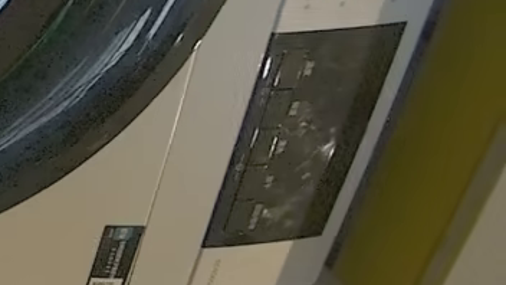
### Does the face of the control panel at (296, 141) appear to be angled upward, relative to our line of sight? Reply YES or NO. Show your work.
Normal (right, down, forward): (0.56, 0.47, -0.69)
Result: NO

